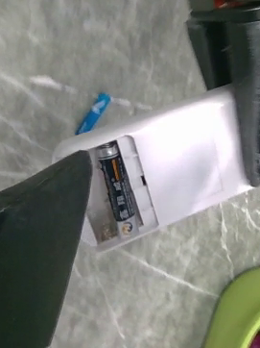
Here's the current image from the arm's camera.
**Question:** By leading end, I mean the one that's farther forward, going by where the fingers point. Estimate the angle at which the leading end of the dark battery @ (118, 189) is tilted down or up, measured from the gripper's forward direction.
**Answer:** 55° up

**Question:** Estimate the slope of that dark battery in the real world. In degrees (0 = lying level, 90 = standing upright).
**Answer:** 8°

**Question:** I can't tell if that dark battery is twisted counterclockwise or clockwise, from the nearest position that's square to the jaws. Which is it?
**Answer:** Counterclockwise

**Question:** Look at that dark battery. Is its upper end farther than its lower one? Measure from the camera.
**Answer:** No

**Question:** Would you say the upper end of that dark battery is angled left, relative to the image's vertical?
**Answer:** Yes

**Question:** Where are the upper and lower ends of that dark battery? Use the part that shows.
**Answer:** (106, 143) and (131, 236)

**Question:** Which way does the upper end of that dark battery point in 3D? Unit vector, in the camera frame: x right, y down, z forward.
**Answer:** [-0.25, -0.90, -0.36]

